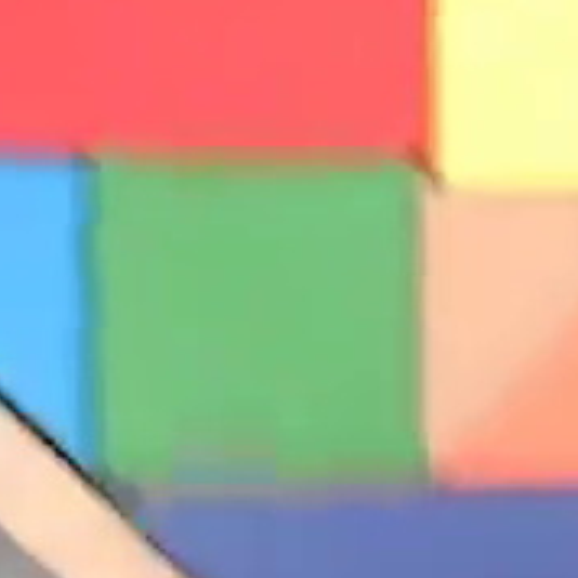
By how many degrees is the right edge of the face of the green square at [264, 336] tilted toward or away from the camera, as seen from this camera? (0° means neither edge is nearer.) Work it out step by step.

Normal (right, down, forward): x=0.03, y=-0.07, z=-1.00
Result: away from the camera by 1 degree

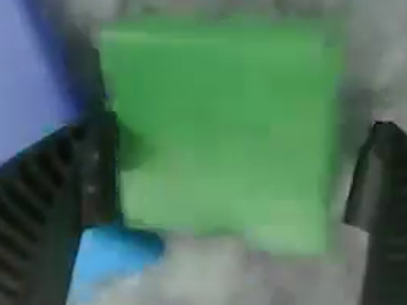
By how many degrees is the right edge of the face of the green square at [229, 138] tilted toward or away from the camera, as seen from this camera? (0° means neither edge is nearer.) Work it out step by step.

Normal (right, down, forward): x=-0.04, y=0.57, z=-0.82
Result: toward the camera by 1 degree

